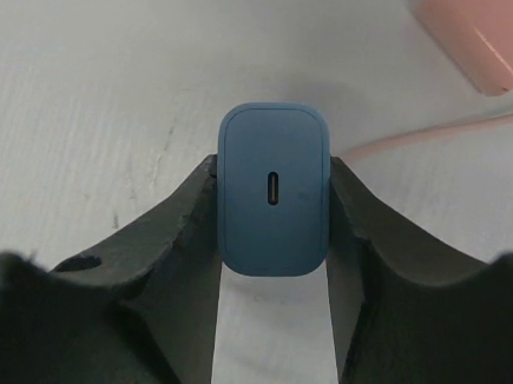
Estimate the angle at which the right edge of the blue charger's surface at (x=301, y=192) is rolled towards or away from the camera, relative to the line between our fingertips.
1 deg away from the camera

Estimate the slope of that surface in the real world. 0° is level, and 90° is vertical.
4 deg

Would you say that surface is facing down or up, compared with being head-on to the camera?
down

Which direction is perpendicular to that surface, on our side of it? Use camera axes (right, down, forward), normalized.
[-0.04, 0.18, -0.98]

